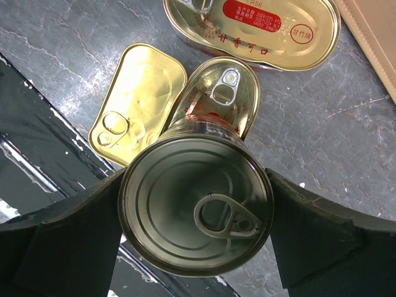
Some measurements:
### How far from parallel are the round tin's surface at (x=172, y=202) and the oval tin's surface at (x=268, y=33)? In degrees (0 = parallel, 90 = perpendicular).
7 deg

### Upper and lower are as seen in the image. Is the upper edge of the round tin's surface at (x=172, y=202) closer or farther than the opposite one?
closer

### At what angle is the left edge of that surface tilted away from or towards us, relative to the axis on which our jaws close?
away by 1 deg

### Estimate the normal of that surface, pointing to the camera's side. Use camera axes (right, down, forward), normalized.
(-0.02, 0.12, -0.99)

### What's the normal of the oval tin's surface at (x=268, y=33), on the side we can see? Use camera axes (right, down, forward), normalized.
(0.03, 0.23, -0.97)

